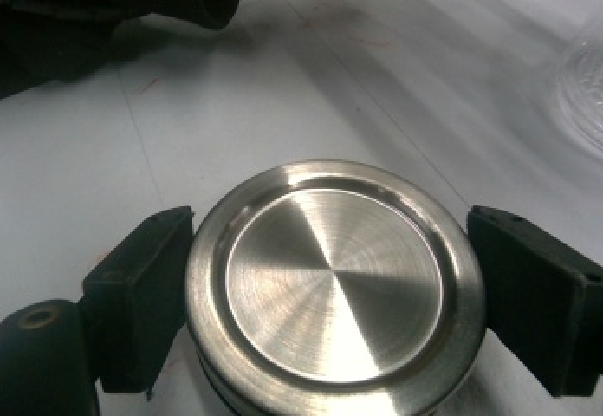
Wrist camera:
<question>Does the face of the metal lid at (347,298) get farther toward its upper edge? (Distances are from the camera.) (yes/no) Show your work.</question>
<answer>Normal (right, down, forward): (0.00, -0.56, -0.83)
Result: yes</answer>
